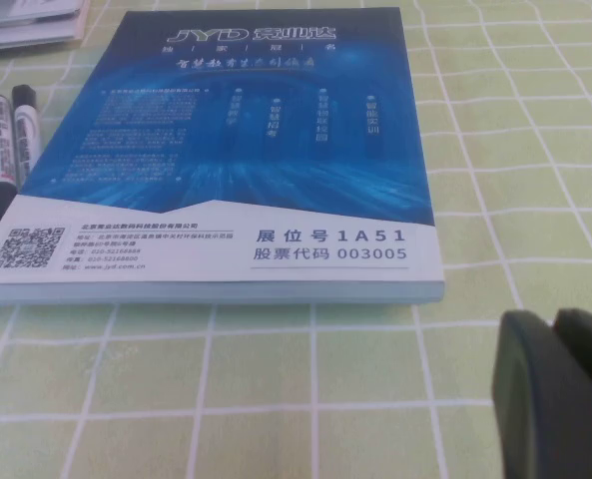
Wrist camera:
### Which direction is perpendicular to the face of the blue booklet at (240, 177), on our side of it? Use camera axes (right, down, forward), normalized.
(-0.07, -0.72, -0.69)

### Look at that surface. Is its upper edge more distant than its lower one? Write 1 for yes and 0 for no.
1

